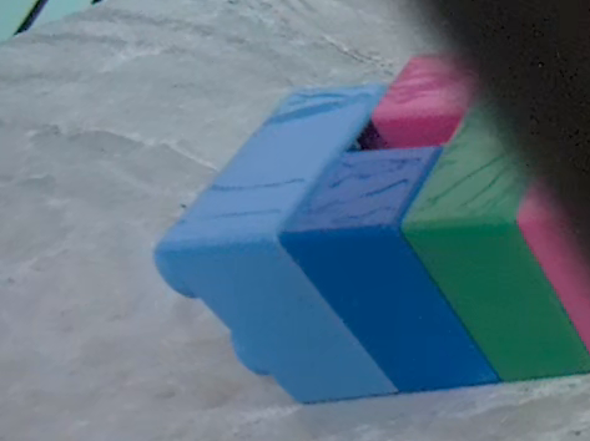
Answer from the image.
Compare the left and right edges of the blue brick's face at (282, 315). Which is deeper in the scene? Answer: The left edge.
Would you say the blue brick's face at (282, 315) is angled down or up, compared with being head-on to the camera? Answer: Down.
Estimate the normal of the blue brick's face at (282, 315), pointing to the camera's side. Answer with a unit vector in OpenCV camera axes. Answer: (-0.35, 0.49, -0.80)
